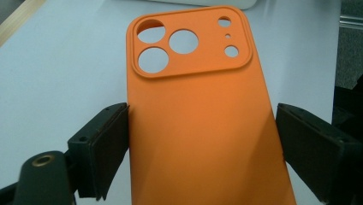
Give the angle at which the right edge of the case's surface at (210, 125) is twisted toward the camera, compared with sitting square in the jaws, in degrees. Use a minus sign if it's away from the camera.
1
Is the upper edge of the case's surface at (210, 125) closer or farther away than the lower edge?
farther away
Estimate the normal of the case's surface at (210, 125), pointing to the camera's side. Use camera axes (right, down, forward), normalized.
[-0.02, -0.27, -0.96]
